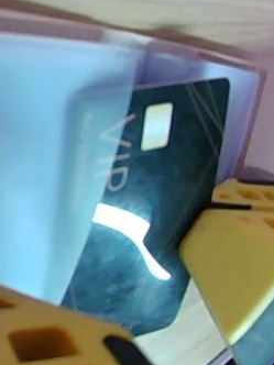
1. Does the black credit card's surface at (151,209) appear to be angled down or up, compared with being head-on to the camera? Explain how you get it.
Normal (right, down, forward): [0.59, 0.38, -0.71]
Result: down
